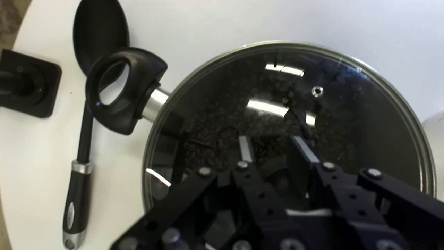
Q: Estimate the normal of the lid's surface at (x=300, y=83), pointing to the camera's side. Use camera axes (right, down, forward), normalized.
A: x=-0.09, y=0.08, z=-0.99
